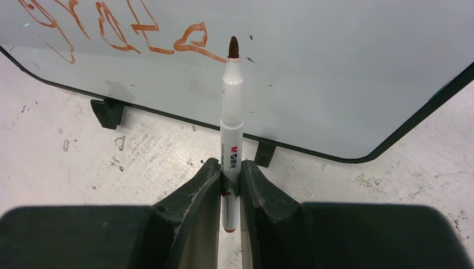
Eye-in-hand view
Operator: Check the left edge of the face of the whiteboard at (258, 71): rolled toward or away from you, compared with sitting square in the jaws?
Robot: away from me
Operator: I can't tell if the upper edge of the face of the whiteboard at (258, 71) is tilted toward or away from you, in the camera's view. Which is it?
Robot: toward me
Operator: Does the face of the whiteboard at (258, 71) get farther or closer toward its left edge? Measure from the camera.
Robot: farther
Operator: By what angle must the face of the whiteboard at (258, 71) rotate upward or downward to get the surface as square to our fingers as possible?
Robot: turn it 12° upward
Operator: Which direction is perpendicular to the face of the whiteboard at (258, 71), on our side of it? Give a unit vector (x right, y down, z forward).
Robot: (-0.29, 0.84, -0.45)
